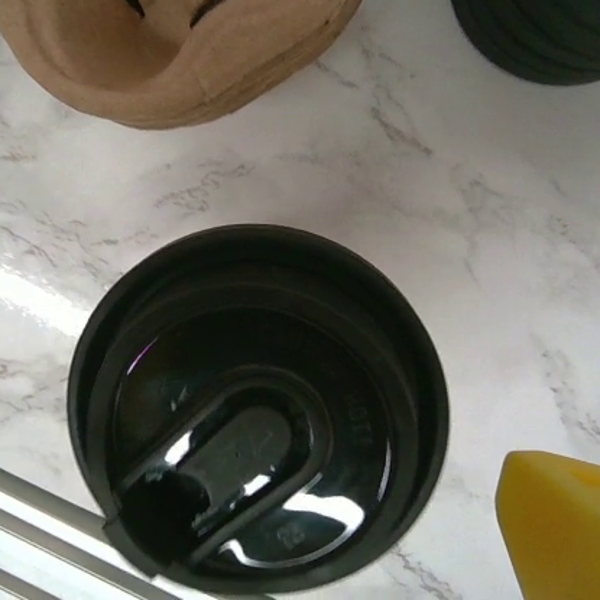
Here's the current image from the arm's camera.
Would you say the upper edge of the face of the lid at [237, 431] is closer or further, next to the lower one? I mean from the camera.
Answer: Closer
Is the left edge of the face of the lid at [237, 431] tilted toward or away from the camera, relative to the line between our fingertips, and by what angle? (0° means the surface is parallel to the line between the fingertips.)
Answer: Away by 1 degree
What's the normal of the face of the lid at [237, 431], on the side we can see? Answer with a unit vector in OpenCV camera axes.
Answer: x=0.08, y=0.19, z=-0.98
